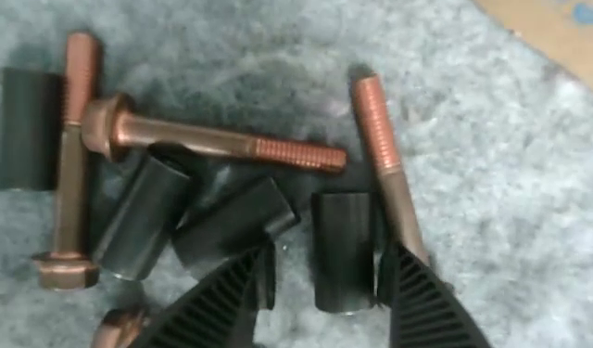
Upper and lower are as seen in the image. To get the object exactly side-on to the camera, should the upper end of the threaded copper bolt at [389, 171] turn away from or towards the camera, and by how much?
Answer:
Turn it 4 degrees away from the camera
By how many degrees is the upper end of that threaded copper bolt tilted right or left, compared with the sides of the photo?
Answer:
16 degrees left
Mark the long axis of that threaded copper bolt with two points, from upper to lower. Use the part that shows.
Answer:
[362, 78] and [417, 267]
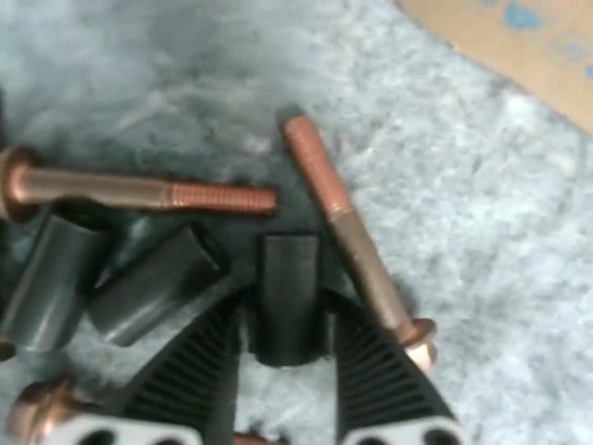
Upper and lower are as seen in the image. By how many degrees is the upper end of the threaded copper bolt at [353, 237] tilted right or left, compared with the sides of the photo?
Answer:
28 degrees left
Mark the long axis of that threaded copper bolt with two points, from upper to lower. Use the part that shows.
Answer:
[287, 112] and [423, 370]
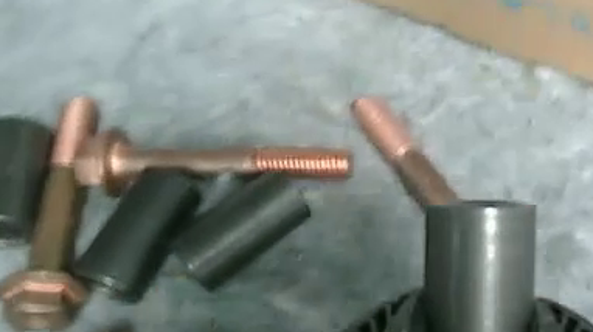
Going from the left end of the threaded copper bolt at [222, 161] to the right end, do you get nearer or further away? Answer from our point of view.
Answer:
Nearer
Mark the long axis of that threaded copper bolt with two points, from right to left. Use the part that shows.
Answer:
[351, 161] and [75, 161]
